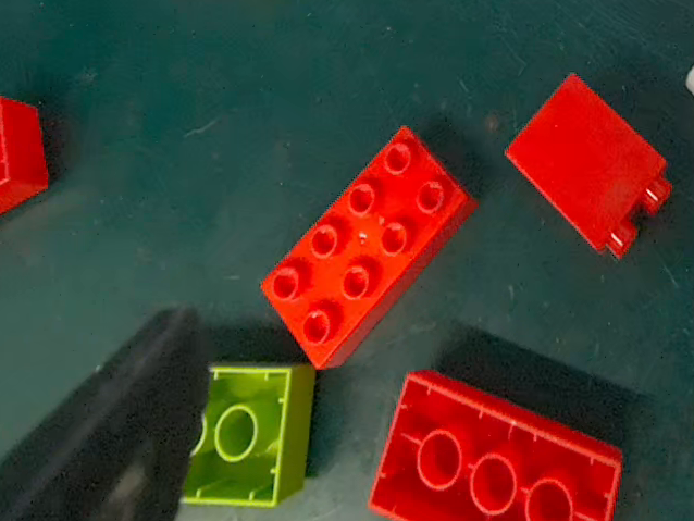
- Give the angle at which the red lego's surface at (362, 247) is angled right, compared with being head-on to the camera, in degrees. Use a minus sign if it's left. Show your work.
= Normal (right, down, forward): [-0.34, -0.03, -0.94]
Result: -19
